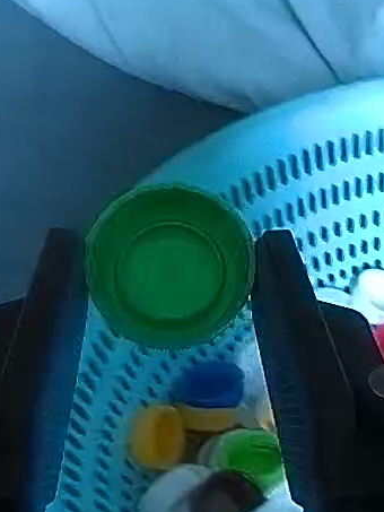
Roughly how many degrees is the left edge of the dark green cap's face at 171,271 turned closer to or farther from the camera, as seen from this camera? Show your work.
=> Normal (right, down, forward): (-0.02, -0.01, -1.00)
Result: farther by 3°
